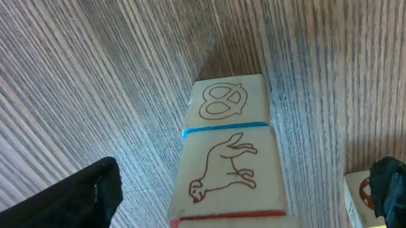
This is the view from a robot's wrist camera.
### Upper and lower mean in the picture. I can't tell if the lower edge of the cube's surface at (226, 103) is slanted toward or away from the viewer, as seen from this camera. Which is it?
toward

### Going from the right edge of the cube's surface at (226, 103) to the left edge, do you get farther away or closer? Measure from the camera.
farther away

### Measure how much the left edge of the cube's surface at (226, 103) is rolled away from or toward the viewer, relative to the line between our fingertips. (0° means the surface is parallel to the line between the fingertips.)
9° away

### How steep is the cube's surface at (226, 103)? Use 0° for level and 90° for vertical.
90°

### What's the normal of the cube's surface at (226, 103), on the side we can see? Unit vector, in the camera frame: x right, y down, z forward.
(-0.25, -0.76, -0.60)

